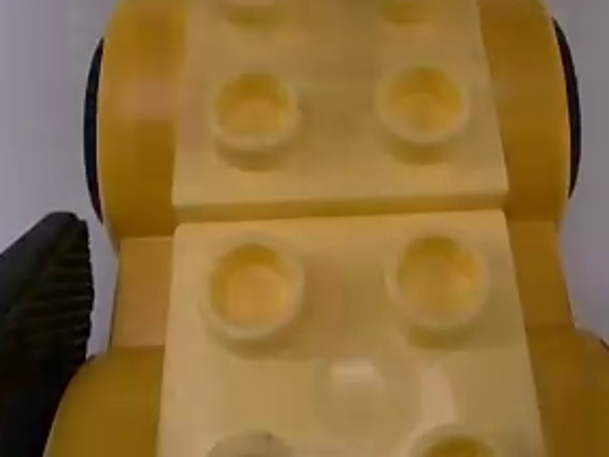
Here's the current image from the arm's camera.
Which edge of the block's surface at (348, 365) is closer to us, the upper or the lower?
The lower edge

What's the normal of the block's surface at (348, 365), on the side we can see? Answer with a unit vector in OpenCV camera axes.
[-0.04, -0.35, -0.94]

